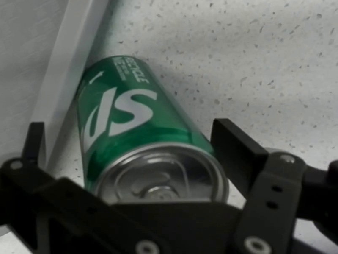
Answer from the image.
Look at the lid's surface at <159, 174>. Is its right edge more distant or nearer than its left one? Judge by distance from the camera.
More distant
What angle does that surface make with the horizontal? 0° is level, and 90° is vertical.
5 degrees
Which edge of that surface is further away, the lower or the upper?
Lower
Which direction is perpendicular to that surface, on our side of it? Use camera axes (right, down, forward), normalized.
x=0.37, y=0.54, z=-0.76
